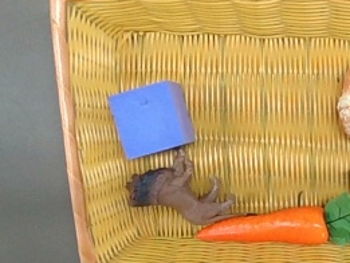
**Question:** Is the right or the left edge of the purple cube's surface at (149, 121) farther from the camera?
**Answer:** left

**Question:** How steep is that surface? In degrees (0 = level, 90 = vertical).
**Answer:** 4°

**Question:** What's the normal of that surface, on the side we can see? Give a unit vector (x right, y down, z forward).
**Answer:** (-0.23, -0.01, -0.97)

